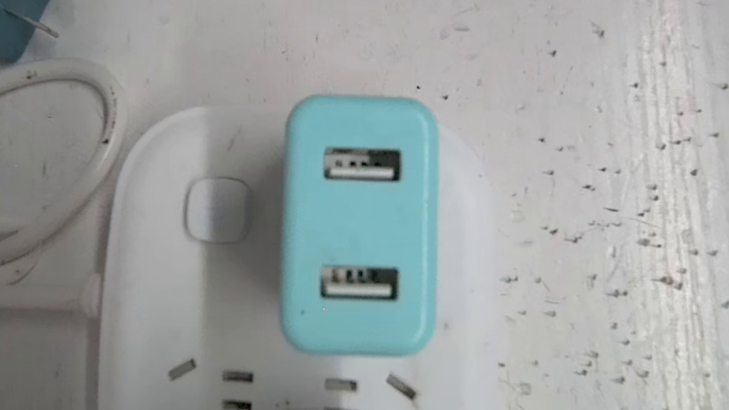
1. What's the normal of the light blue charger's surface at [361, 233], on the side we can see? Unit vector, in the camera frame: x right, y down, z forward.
x=0.06, y=-0.04, z=-1.00
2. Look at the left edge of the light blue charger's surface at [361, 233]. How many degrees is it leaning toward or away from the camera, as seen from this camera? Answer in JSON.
{"direction": "toward", "degrees": 3}
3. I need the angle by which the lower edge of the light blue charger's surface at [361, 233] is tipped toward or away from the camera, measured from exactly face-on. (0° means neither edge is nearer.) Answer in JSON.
{"direction": "none", "degrees": 0}
